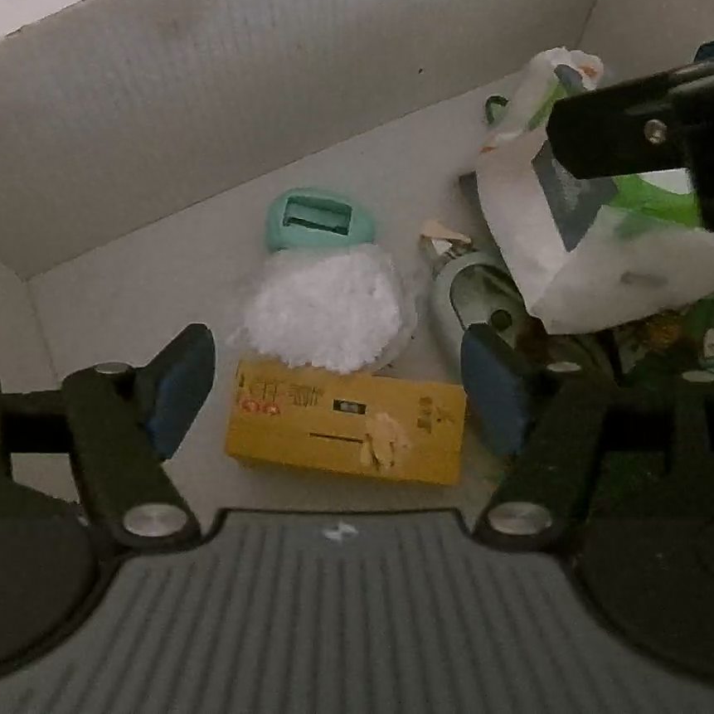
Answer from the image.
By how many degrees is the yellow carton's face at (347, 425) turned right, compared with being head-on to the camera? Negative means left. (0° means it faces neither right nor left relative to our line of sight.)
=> 0
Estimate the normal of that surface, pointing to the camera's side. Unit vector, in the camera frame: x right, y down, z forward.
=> (0.01, -0.22, -0.97)
